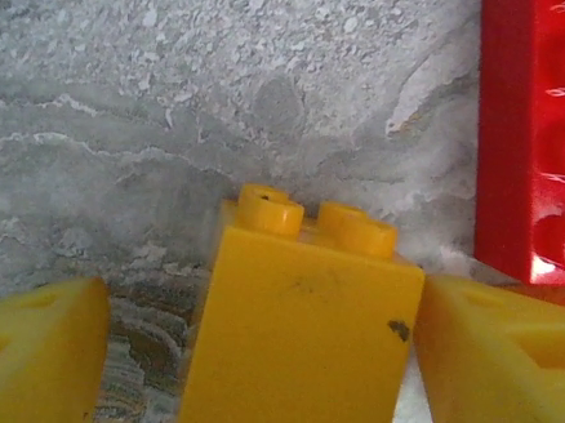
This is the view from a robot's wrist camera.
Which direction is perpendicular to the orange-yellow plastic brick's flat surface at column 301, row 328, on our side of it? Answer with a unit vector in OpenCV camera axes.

x=0.12, y=0.15, z=-0.98

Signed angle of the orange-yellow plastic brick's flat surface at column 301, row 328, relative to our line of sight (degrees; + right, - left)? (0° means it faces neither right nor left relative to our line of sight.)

9

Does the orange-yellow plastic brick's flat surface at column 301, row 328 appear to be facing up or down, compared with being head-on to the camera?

Down

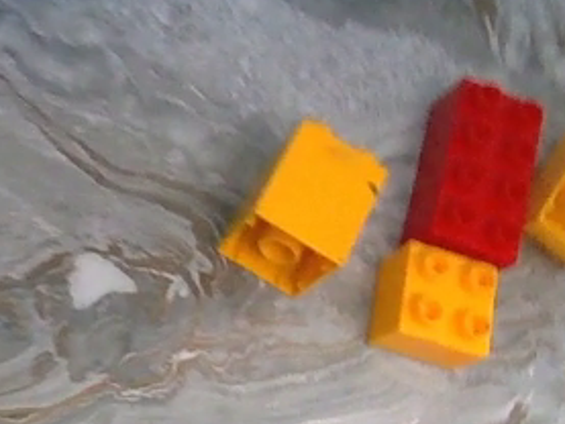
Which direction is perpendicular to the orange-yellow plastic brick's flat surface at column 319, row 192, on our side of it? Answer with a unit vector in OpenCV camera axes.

x=0.41, y=-0.40, z=-0.82

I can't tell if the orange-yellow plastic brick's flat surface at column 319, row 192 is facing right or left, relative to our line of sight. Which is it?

Right

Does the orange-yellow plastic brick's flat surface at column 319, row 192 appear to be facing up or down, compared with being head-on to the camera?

Up

